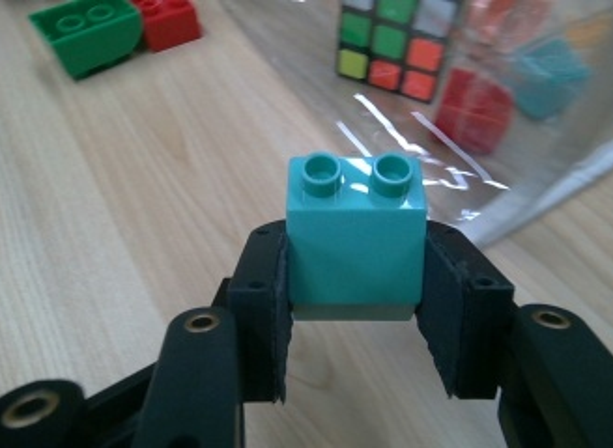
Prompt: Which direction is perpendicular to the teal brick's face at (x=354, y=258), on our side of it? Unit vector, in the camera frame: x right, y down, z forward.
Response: (-0.07, 0.25, -0.97)

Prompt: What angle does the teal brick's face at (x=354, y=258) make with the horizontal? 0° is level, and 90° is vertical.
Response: 48 deg

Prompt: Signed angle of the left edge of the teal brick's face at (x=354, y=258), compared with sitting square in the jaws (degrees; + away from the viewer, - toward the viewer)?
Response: 3

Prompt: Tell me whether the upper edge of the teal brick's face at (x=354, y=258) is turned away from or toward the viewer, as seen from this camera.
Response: Toward

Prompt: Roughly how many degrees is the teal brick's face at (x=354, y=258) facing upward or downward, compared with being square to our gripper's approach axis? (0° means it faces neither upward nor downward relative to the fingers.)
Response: Up by 3 deg

